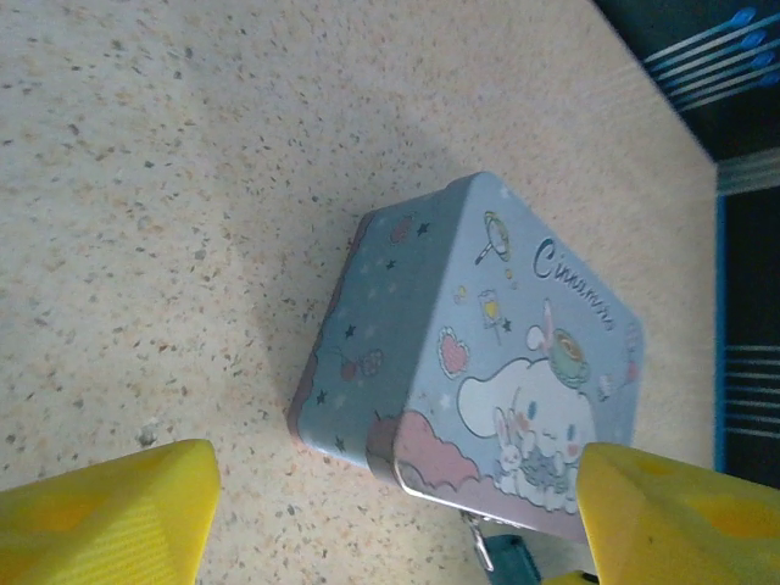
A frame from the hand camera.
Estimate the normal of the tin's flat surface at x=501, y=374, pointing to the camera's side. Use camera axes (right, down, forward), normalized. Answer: [0.64, -0.07, -0.77]
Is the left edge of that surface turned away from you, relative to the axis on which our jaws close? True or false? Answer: False.
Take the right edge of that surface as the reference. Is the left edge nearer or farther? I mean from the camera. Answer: Nearer.
